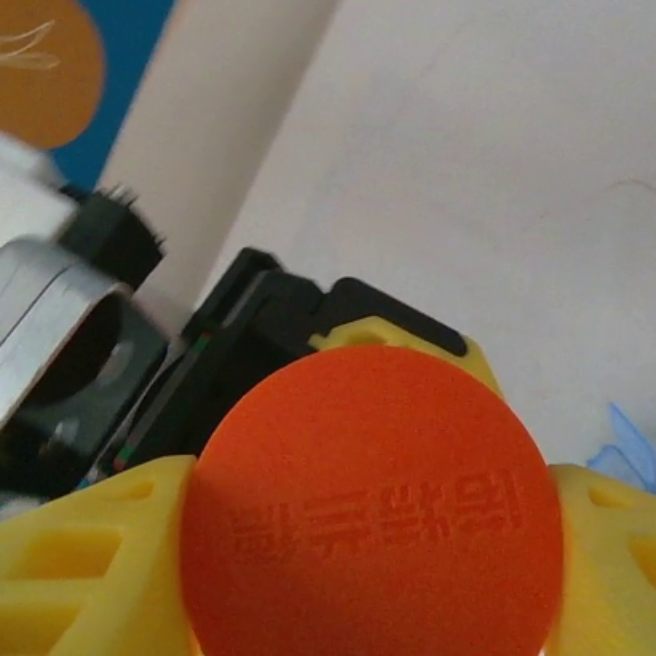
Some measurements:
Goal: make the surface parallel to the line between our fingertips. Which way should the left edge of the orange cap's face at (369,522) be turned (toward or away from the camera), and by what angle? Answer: Turn it toward the camera by 1 degree.
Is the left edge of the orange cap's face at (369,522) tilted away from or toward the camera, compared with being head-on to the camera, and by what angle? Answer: Away by 1 degree.
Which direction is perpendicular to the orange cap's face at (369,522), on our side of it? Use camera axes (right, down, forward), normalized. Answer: (-0.08, -0.31, -0.95)
